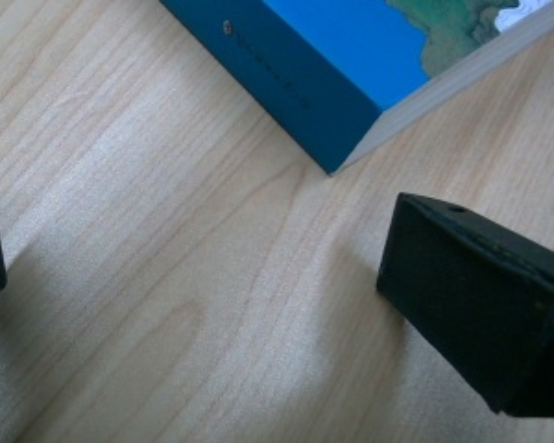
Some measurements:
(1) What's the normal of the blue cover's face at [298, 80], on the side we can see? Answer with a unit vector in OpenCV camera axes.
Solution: x=-0.73, y=0.53, z=-0.42
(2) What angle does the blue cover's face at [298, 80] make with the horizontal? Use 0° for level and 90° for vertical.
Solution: 89°
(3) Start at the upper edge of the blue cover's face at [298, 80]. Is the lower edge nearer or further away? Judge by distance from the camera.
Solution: further away
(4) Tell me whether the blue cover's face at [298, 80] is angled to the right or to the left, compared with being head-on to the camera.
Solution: left
